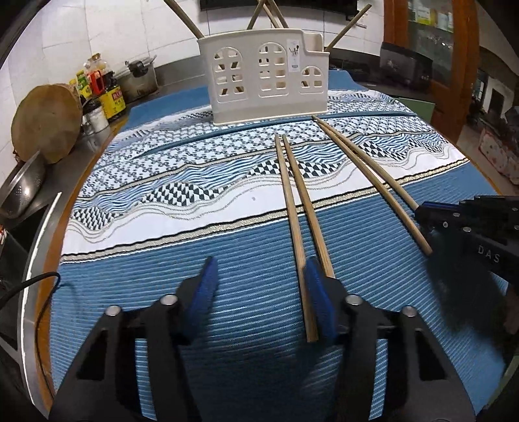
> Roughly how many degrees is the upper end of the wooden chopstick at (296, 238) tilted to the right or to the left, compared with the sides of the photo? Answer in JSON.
{"direction": "left", "degrees": 10}
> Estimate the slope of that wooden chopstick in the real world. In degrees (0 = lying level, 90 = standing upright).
0 degrees
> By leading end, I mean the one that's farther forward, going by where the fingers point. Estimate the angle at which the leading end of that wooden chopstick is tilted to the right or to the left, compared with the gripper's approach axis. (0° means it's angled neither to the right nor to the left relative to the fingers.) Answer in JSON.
{"direction": "left", "degrees": 3}
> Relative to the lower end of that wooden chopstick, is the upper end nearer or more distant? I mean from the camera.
more distant
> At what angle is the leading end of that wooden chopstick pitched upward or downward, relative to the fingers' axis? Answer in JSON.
{"direction": "up", "degrees": 35}
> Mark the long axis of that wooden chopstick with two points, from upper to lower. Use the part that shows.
(275, 134) and (311, 342)
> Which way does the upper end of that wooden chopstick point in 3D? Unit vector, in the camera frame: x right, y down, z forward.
x=-0.04, y=-0.77, z=0.64
